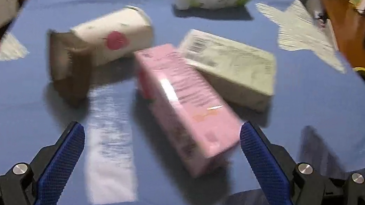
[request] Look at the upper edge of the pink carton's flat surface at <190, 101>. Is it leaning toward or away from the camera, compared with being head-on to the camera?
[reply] away
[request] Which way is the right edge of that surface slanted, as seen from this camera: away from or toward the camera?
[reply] away
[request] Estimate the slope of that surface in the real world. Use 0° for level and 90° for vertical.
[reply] 1°
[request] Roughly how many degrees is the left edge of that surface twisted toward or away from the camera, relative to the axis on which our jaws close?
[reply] 2° toward
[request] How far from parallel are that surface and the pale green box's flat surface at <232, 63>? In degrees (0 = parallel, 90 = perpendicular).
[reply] 1°
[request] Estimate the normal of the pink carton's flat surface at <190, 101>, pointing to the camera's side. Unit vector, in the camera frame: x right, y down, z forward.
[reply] x=0.14, y=-0.60, z=-0.79
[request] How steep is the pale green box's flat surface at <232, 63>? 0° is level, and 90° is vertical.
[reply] 1°
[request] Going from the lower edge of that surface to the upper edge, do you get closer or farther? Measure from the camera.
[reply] farther
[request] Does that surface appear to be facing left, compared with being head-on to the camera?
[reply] no
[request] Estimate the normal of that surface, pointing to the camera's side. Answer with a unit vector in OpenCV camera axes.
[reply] x=0.13, y=-0.61, z=-0.78
